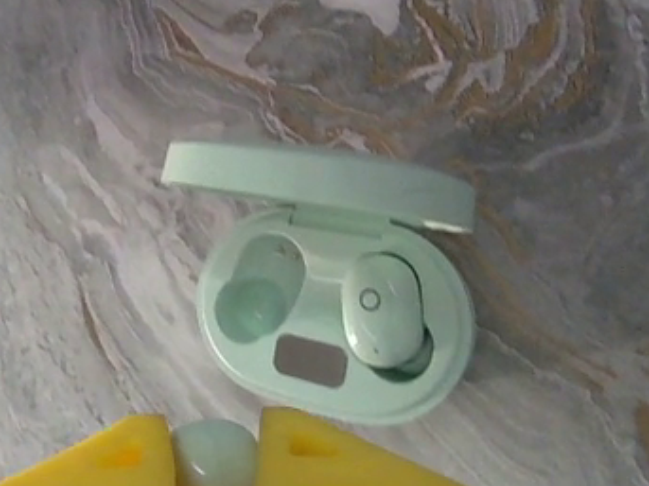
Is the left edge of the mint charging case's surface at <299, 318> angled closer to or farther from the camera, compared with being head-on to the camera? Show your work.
Normal (right, down, forward): x=-0.35, y=-0.12, z=-0.93
Result: Farther
